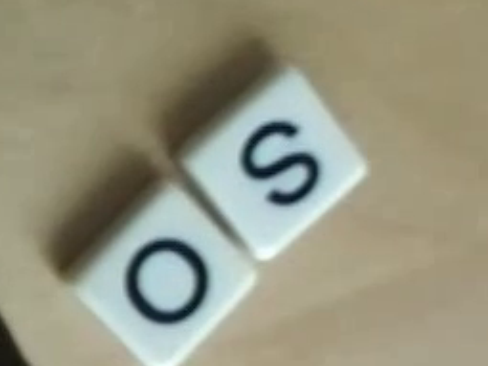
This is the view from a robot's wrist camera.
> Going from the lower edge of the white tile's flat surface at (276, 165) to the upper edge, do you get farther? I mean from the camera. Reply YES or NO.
NO
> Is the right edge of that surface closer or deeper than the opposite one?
deeper
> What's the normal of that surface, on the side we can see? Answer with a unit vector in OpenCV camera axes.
(0.48, 0.14, -0.87)
